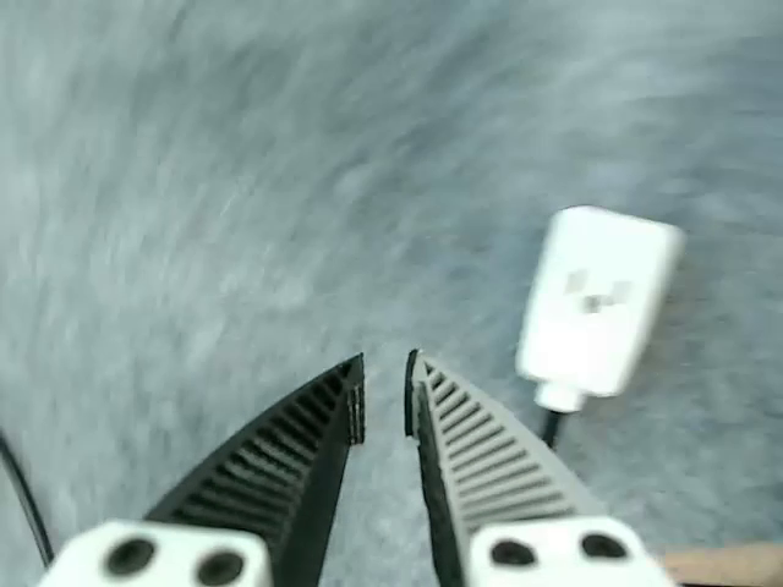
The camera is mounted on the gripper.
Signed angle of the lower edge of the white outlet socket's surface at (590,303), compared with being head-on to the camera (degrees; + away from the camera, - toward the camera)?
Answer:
7
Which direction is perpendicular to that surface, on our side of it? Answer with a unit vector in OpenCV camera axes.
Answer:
(-0.28, 0.10, -0.95)
